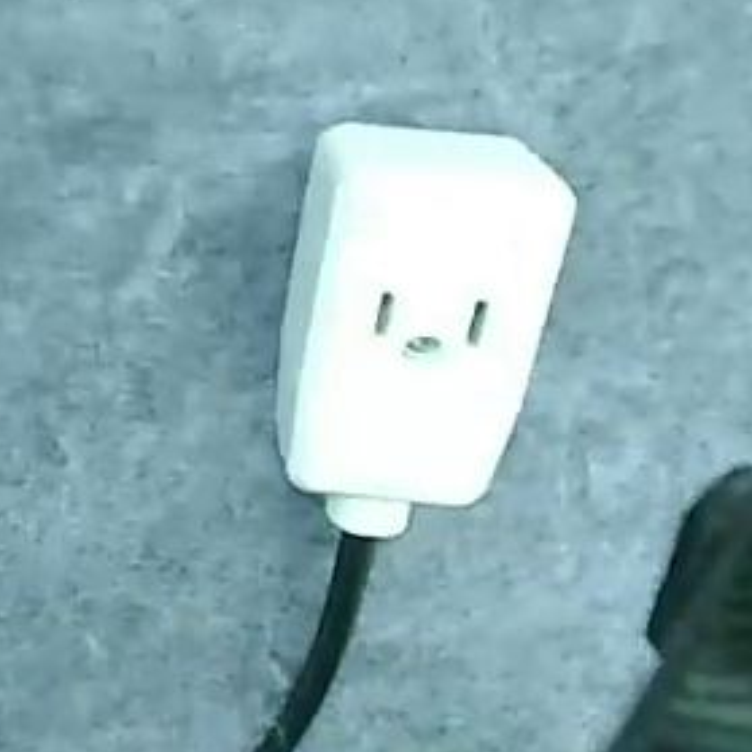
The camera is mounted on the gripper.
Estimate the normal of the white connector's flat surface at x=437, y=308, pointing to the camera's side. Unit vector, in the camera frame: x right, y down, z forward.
[0.15, 0.51, -0.85]
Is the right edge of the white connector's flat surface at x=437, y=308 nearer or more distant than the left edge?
More distant.
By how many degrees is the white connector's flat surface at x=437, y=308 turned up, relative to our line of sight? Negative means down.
-28
